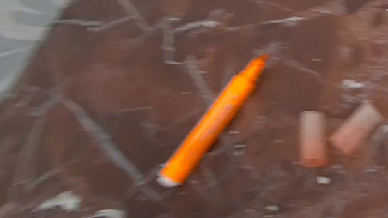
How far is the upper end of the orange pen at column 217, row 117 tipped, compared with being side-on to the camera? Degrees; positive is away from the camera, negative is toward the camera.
-3
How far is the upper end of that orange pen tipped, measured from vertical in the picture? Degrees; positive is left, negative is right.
-38
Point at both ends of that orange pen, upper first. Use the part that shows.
column 265, row 55 and column 164, row 186
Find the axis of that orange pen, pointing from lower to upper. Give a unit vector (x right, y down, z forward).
x=0.60, y=-0.80, z=-0.07
